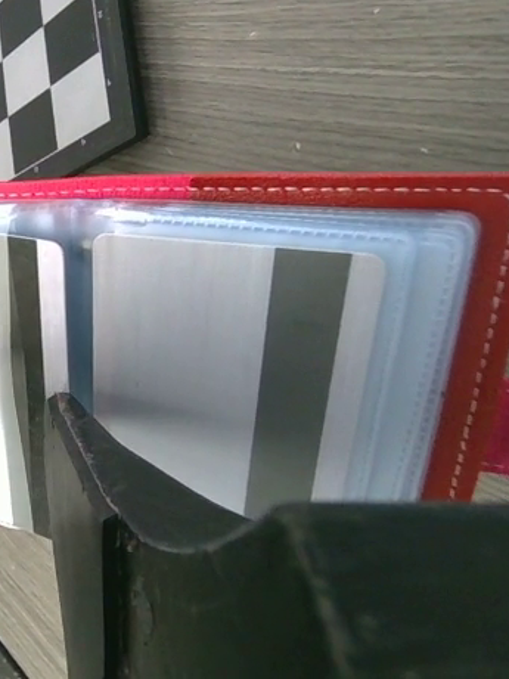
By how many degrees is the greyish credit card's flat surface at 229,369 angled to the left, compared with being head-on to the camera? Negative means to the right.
12
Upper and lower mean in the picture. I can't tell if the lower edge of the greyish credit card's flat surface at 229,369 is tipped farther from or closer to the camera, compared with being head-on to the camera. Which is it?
farther
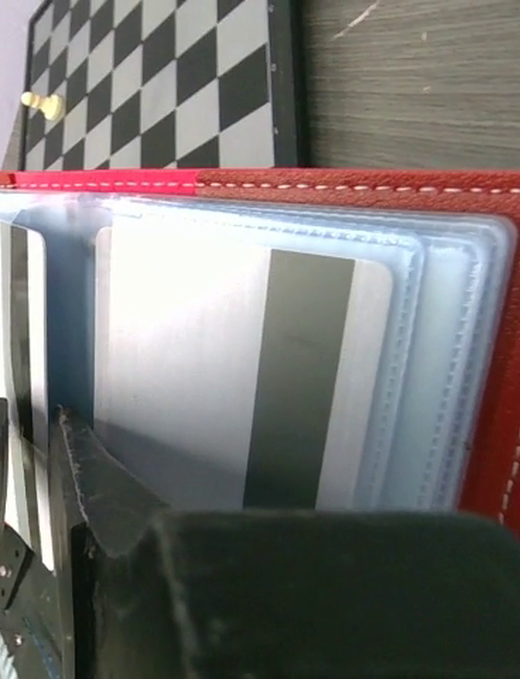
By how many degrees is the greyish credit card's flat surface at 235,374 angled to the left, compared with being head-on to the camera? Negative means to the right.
34
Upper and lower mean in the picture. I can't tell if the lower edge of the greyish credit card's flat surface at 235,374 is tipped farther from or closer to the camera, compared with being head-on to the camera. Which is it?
farther
